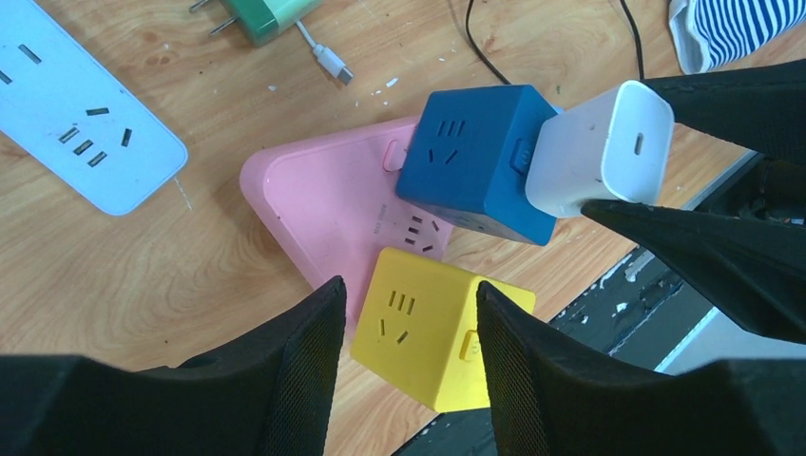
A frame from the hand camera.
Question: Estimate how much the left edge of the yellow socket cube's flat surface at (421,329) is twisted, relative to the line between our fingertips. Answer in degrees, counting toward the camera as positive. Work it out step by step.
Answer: Normal (right, down, forward): (-0.69, -0.20, -0.70)
Line between the fingertips: (1.00, 0.02, -0.03)
Result: -42

